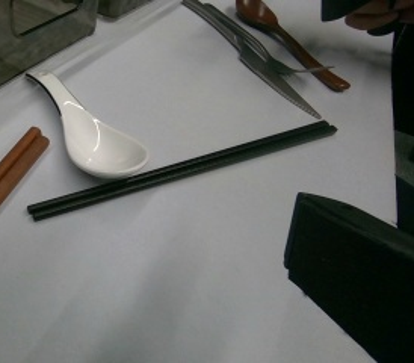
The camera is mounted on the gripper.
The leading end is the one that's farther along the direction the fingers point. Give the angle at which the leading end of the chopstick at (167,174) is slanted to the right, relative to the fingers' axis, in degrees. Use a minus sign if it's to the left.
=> 65
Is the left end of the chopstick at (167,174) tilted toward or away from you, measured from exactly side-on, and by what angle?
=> 41° toward me
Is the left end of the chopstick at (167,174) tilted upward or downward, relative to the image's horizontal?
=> downward
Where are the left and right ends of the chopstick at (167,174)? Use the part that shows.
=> (29,215) and (334,125)
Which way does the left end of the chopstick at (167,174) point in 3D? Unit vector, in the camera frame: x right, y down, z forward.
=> [-0.74, 0.25, -0.62]
